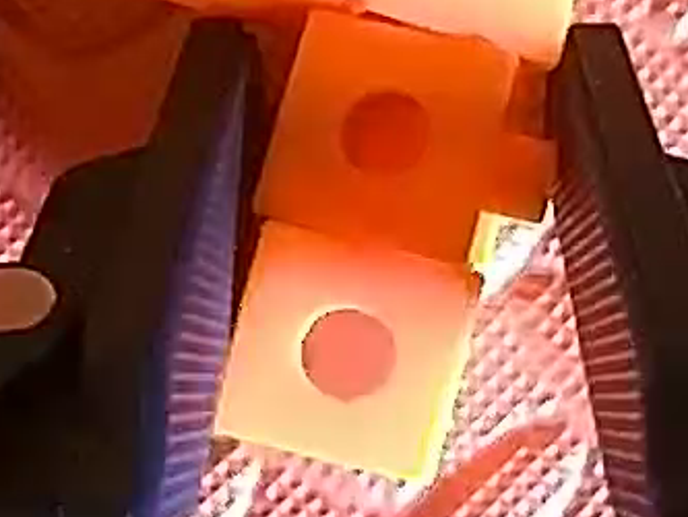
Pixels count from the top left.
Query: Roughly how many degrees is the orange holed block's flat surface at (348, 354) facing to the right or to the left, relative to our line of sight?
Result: 0 degrees
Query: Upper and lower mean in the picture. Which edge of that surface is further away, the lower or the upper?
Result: the lower edge
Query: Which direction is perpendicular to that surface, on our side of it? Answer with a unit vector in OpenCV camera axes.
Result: (0.00, 0.12, -0.99)
